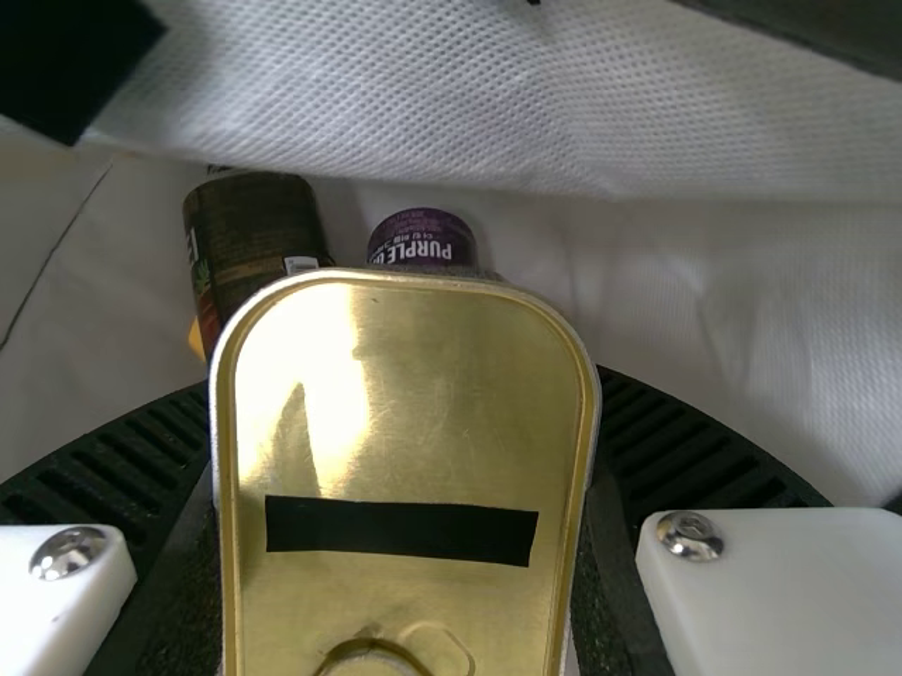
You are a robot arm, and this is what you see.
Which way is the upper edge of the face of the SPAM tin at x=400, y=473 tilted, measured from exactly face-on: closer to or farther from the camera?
Closer
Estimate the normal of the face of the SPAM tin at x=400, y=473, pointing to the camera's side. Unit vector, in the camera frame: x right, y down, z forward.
x=0.04, y=0.14, z=-0.99
